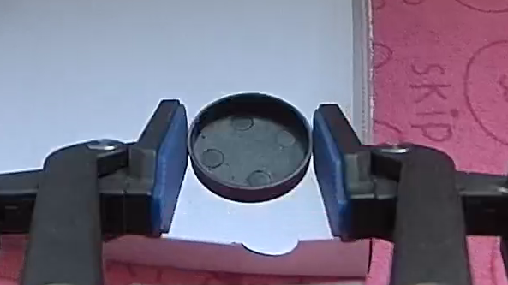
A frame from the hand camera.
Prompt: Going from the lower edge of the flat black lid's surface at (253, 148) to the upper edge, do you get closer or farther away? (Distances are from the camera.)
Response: farther away

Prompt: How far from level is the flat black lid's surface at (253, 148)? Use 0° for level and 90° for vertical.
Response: 8°

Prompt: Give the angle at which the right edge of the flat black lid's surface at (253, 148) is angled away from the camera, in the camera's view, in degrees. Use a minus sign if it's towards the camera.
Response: 0

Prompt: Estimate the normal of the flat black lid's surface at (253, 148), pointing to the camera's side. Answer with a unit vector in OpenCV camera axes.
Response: x=0.00, y=-0.55, z=-0.83

